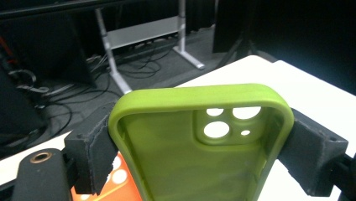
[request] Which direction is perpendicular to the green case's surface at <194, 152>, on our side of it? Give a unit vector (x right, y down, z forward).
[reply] [0.01, 0.56, -0.83]
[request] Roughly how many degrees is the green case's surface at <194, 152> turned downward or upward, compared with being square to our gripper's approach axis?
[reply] 16° down
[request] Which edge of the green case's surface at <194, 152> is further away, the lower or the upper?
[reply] lower
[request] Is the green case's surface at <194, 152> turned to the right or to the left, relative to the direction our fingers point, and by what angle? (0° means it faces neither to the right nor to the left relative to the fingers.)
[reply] 1° right
